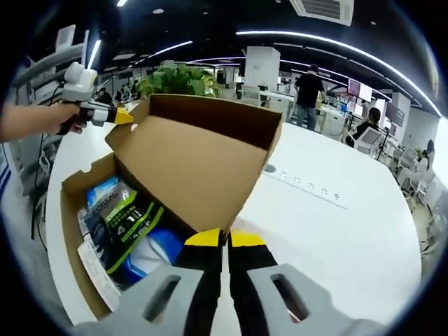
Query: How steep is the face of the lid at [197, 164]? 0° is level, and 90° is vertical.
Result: 29 deg
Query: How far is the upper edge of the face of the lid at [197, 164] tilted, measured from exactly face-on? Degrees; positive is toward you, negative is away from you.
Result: -33
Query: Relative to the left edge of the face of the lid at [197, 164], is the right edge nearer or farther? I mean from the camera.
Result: nearer
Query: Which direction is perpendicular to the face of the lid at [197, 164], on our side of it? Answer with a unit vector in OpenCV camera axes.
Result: x=-0.21, y=-0.49, z=-0.85
